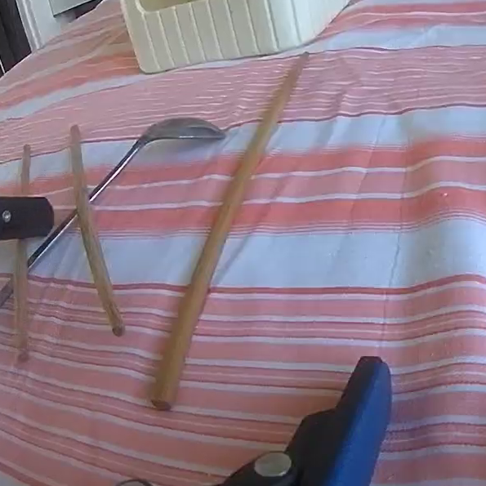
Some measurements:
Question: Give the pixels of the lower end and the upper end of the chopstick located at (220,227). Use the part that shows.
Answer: (159,409) and (304,54)

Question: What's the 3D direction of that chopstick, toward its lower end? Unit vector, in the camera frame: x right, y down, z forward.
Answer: [-0.25, 0.69, -0.68]

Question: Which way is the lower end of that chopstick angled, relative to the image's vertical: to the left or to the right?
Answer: Left.

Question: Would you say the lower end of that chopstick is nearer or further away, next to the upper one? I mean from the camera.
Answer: Nearer.

